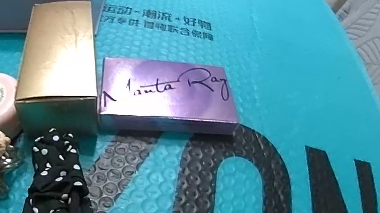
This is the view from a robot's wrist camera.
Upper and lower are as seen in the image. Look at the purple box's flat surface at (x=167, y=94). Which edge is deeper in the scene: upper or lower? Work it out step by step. Normal (right, down, forward): x=0.24, y=-0.61, z=-0.76
Result: the upper edge
